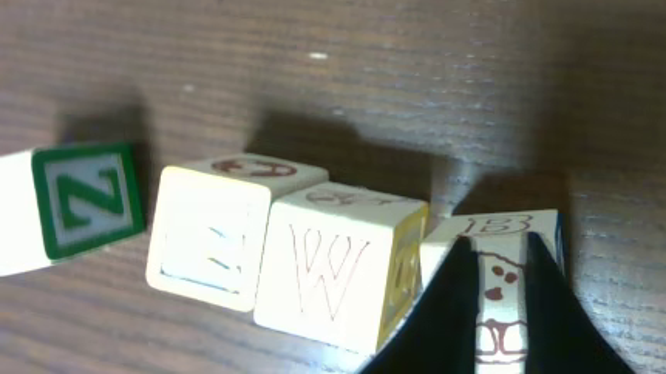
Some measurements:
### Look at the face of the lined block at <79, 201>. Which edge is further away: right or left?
right

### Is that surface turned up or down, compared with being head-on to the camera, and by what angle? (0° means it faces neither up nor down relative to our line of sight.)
up by 10 degrees

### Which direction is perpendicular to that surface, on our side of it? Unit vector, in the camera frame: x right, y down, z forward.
[0.87, -0.17, -0.46]

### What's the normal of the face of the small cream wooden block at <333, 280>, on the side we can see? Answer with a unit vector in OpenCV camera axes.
[-0.43, 0.15, -0.89]

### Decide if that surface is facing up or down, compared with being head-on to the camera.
down

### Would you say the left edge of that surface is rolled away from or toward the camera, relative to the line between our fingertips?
away

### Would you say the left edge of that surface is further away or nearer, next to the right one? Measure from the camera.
further away

